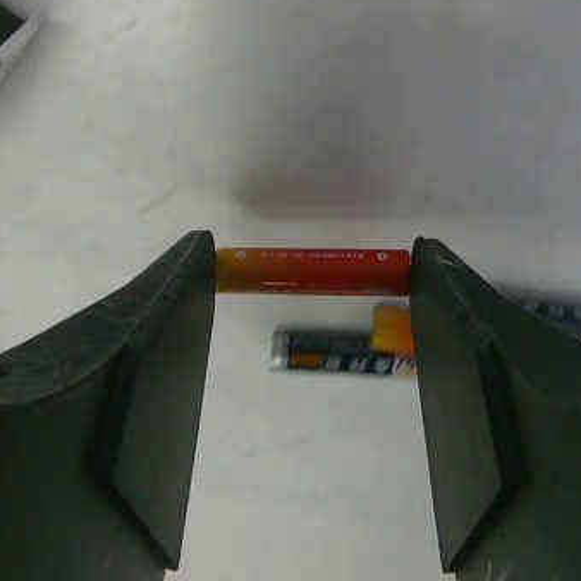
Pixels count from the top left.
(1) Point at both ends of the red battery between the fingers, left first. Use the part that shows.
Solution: 216,268 and 409,274
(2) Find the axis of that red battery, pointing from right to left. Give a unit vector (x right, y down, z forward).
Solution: (-0.99, -0.04, 0.10)
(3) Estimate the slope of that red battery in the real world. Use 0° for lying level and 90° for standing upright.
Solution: 2 degrees
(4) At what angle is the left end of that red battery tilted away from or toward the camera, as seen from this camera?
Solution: 4 degrees away
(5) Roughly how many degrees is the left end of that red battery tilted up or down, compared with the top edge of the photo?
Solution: 2 degrees up
